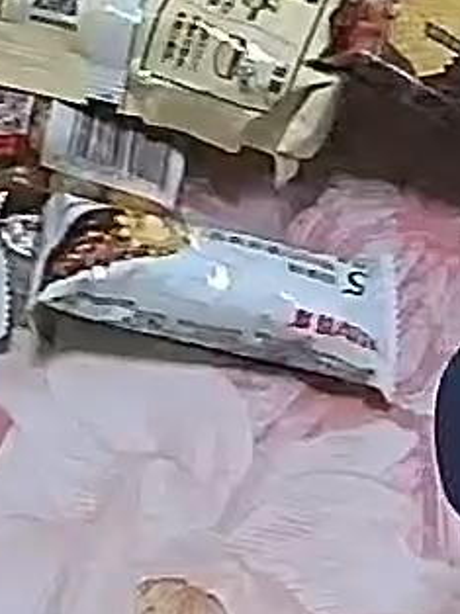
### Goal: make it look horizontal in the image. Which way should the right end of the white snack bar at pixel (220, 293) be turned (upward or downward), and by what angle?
Turn it upward by 13°.

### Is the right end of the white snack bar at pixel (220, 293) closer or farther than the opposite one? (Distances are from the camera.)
Farther.

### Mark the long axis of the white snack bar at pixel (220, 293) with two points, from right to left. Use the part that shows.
(403, 334) and (37, 249)

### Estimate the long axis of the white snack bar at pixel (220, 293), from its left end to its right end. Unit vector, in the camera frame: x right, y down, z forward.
[0.96, 0.23, 0.18]

